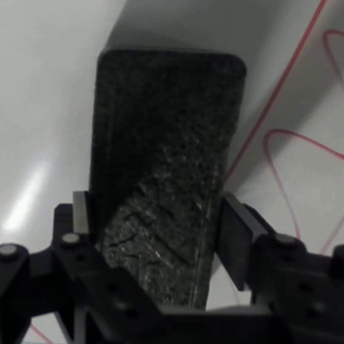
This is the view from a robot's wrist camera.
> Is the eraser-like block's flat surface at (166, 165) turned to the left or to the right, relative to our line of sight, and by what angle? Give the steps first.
Normal (right, down, forward): x=0.13, y=0.27, z=-0.96
Result: 7° to the right
